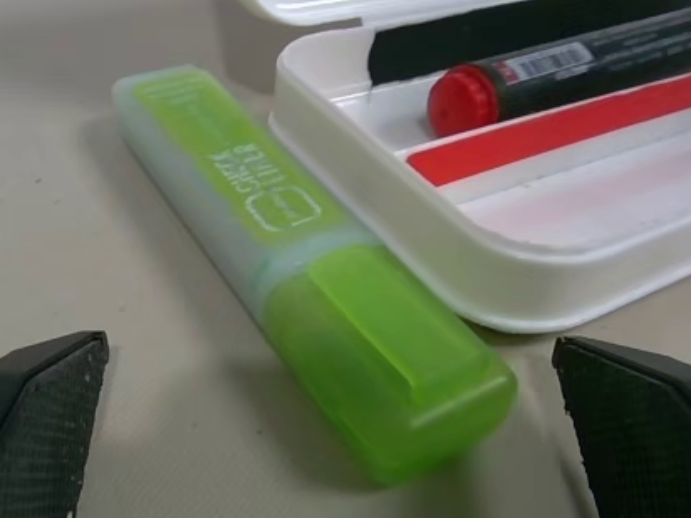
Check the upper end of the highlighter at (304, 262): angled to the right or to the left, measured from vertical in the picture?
left

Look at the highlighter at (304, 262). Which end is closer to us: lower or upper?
lower

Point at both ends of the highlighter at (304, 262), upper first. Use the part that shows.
(140, 64) and (462, 455)

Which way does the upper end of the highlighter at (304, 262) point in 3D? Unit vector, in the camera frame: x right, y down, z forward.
x=-0.52, y=-0.59, z=0.62

